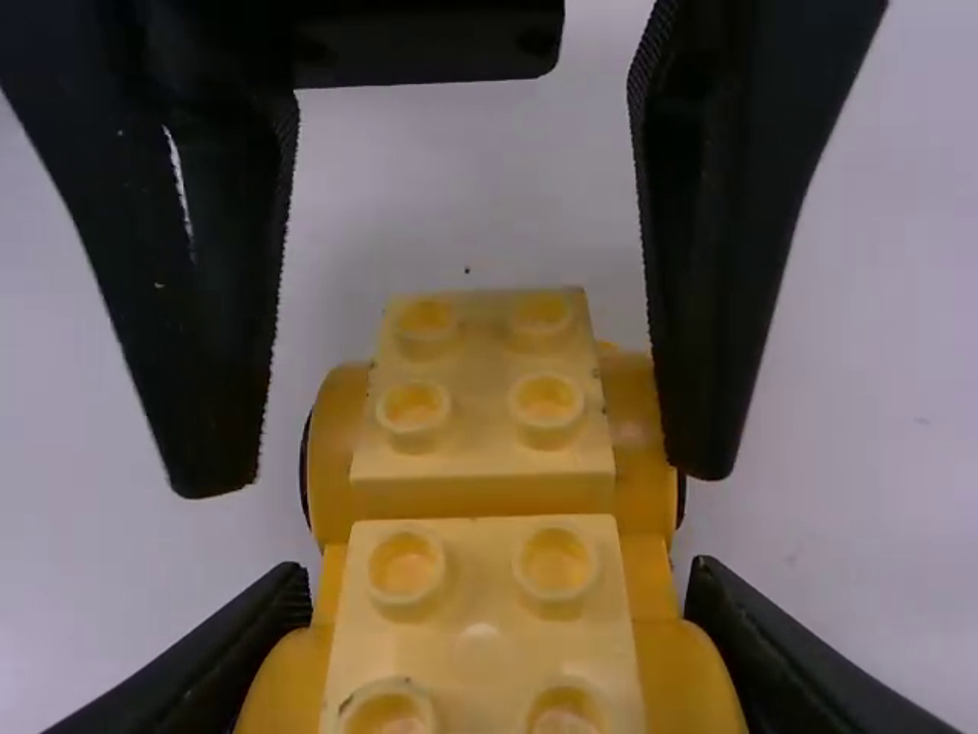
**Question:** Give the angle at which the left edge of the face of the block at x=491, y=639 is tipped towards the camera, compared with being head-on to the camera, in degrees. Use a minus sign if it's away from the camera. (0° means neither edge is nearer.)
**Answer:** -2

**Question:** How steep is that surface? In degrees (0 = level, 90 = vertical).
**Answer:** 3 degrees

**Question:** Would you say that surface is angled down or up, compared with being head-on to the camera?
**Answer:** up

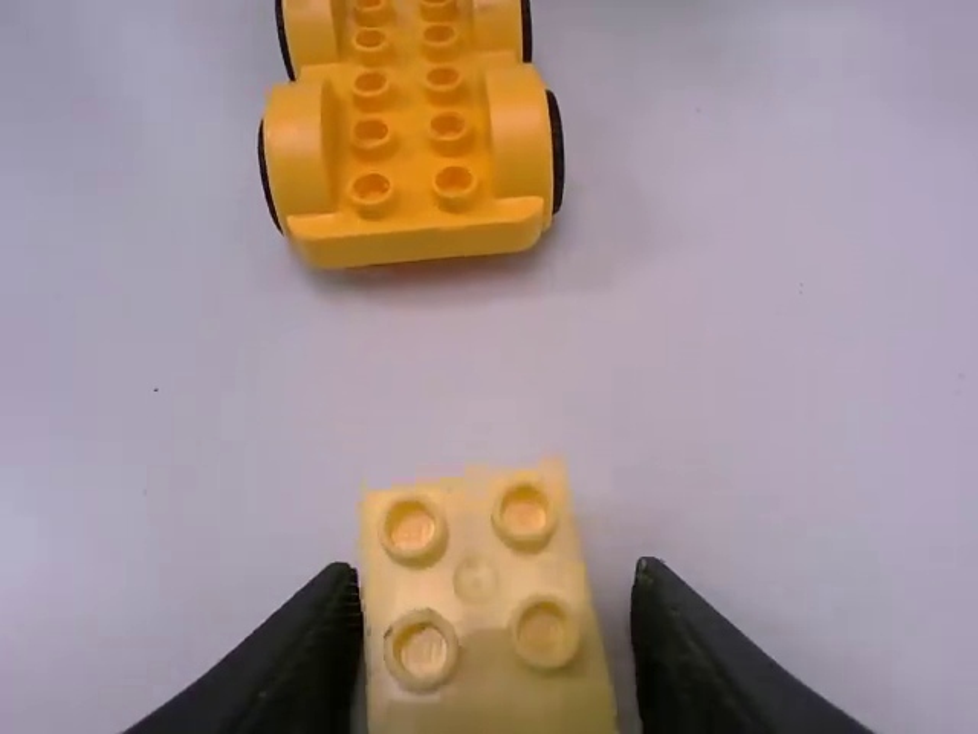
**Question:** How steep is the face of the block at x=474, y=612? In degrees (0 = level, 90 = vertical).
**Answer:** 2 degrees

